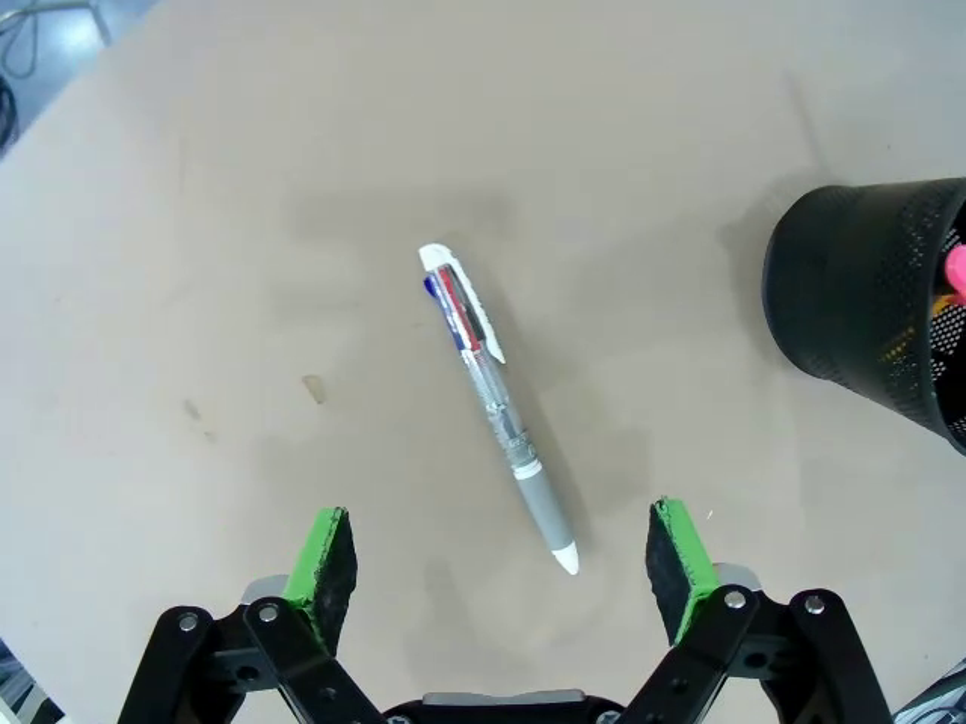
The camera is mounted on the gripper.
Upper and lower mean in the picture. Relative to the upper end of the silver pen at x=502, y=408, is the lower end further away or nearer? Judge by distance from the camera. Further away.
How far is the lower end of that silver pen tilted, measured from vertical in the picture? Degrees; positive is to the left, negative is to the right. -23
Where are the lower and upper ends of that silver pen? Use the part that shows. x=571, y=575 and x=432, y=242
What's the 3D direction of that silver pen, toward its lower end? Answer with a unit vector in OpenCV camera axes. (0.38, 0.91, 0.15)
